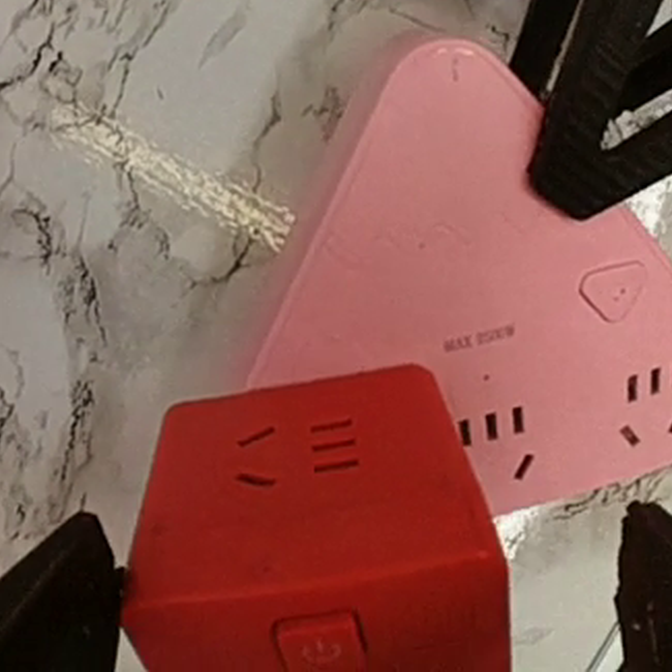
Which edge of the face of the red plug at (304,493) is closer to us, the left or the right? the right edge
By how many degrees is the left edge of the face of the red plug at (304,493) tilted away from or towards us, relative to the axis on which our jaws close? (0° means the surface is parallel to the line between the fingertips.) 7 degrees away from us
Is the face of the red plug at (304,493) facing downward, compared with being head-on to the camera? no
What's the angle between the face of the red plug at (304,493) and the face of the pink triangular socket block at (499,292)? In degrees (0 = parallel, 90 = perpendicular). 88 degrees
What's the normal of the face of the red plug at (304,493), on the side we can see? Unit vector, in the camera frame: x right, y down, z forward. (-0.16, -0.87, -0.47)
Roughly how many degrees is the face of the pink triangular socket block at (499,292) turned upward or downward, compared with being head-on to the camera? 23 degrees downward
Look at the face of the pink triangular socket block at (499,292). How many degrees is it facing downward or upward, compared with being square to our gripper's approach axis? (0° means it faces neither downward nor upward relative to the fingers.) 10 degrees upward
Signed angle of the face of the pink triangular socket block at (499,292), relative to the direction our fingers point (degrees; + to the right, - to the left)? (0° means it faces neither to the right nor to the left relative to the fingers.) 6
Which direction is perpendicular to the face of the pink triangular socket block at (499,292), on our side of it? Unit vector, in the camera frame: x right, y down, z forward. (0.05, 0.44, -0.90)
